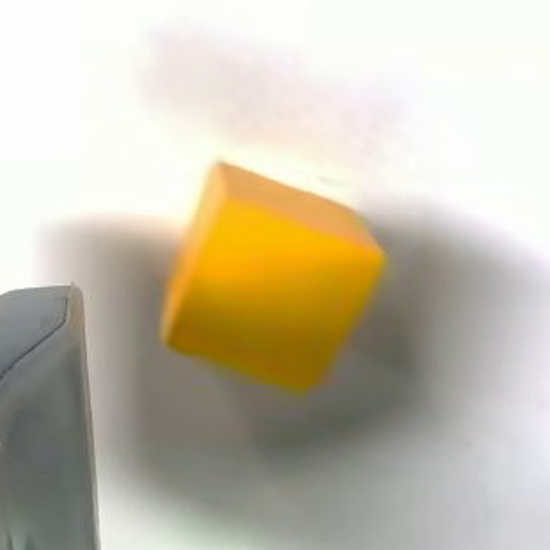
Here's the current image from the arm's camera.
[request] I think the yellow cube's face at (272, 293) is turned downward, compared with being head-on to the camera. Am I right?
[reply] Yes.
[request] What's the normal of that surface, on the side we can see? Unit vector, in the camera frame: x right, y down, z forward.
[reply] (0.12, 0.33, -0.94)
